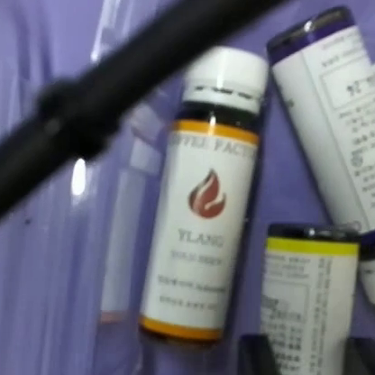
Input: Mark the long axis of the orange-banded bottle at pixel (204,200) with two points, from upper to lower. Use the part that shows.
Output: (231,48) and (179,342)
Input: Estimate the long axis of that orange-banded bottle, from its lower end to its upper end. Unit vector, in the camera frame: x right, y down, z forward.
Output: (0.17, -0.98, 0.03)
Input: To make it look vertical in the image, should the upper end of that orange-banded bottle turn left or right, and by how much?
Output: turn it 10 degrees left
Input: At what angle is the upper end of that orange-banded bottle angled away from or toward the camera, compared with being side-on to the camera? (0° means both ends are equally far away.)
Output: 1 degree away
